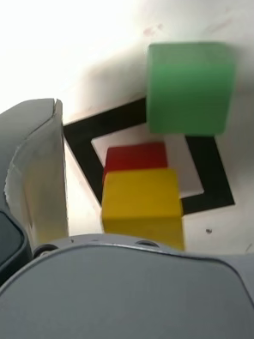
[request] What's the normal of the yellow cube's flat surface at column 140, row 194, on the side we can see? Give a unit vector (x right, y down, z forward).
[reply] (-0.09, -0.80, -0.59)
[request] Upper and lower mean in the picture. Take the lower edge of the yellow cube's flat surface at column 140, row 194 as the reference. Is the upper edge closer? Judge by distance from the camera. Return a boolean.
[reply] false
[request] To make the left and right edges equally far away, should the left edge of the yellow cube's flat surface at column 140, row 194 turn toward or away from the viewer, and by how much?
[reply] turn it 6° toward the viewer
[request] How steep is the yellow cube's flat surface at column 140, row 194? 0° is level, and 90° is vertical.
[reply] 90°
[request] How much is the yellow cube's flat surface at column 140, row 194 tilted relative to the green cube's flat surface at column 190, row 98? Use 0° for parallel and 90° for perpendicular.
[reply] 89°
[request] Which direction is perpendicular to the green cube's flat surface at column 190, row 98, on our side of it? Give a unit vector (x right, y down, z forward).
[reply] (-0.02, 0.59, -0.81)
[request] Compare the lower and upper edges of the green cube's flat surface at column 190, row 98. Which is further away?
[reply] lower
